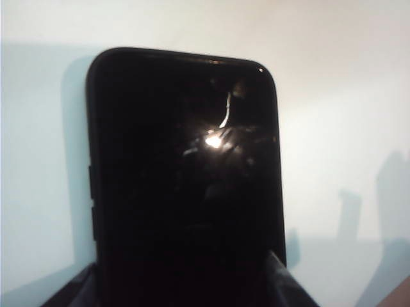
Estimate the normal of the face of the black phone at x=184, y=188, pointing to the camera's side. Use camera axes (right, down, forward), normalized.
[0.44, -0.05, -0.90]
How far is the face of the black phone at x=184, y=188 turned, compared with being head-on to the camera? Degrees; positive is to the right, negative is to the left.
22
